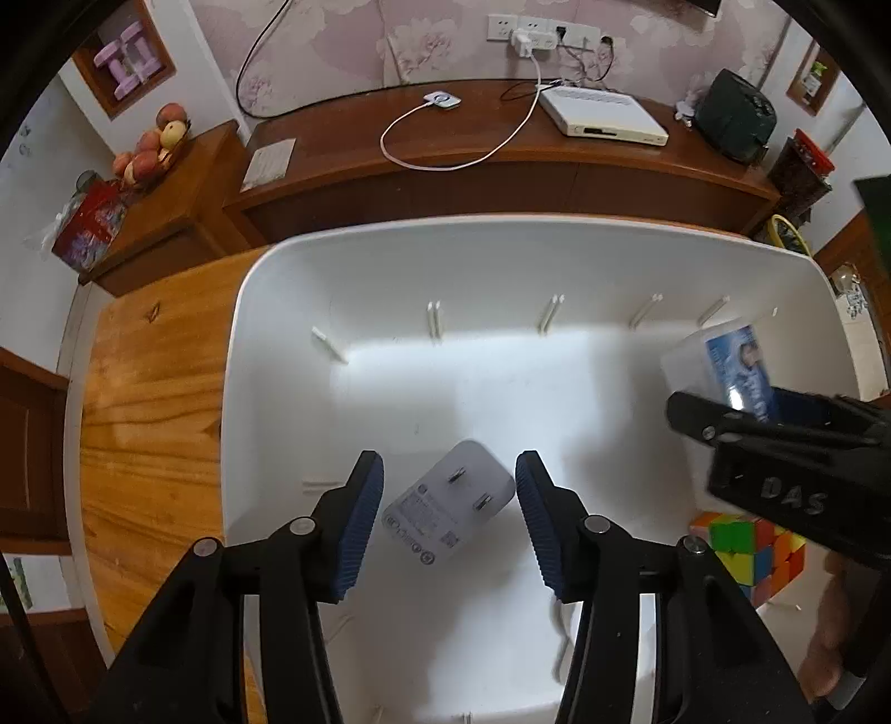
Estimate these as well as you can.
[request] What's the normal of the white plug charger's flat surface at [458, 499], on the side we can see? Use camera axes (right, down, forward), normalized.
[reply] [-0.03, -0.35, -0.94]
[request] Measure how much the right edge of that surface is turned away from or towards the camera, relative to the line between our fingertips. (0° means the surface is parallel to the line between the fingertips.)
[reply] 2 deg towards the camera
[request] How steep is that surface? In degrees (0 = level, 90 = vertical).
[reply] 2 deg
